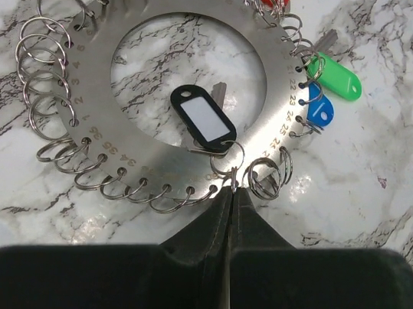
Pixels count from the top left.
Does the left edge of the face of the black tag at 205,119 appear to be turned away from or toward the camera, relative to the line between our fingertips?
Toward.
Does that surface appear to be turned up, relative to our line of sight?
Yes.
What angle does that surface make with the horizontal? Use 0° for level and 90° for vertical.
10 degrees.
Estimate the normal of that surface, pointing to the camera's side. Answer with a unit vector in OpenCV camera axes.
[0.07, -0.35, -0.93]
